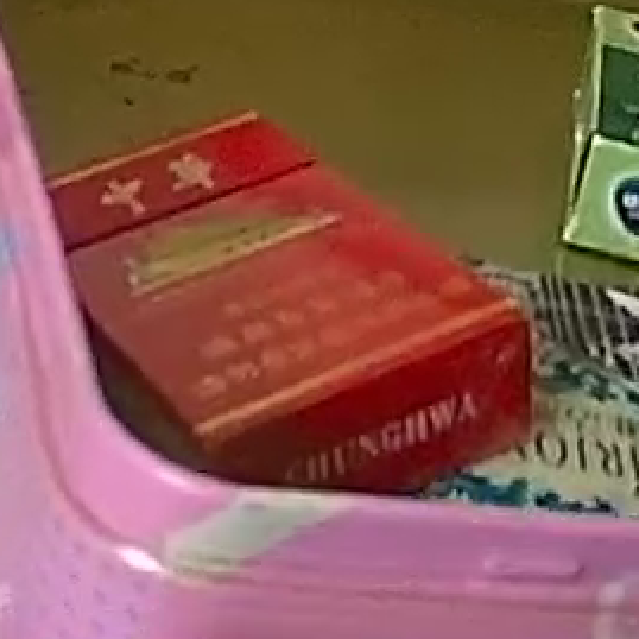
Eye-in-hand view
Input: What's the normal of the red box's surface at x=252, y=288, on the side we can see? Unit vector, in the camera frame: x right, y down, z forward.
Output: (-0.06, -0.84, -0.54)
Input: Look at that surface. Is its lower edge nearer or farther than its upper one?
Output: Nearer
